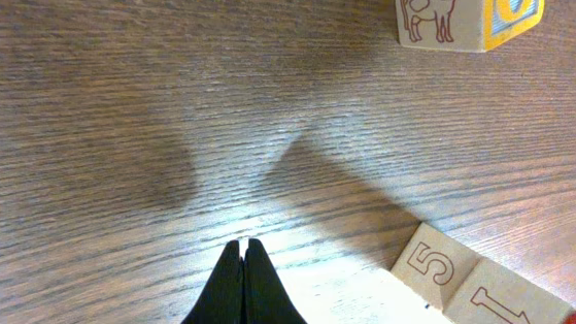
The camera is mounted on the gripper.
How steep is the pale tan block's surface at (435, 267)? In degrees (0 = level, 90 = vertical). 89°.
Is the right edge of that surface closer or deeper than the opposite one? Closer.
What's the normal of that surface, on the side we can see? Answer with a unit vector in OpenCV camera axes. x=-0.73, y=-0.33, z=-0.60
